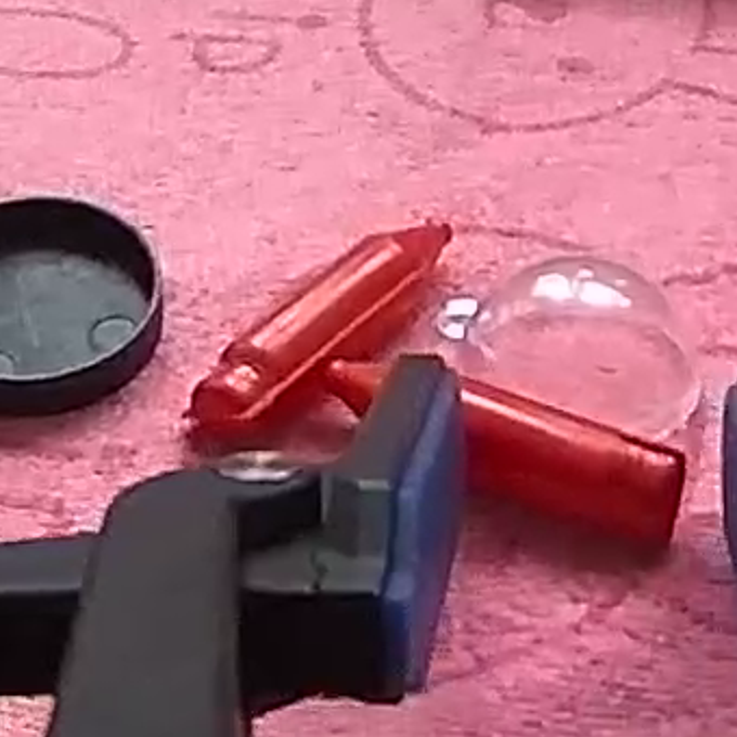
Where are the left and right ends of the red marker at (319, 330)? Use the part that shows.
(190, 433) and (447, 225)
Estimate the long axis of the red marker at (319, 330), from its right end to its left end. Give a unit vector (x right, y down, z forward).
x=-0.63, y=0.54, z=-0.56
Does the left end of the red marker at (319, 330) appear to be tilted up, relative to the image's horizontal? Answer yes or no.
No
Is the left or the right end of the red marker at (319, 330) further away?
Right
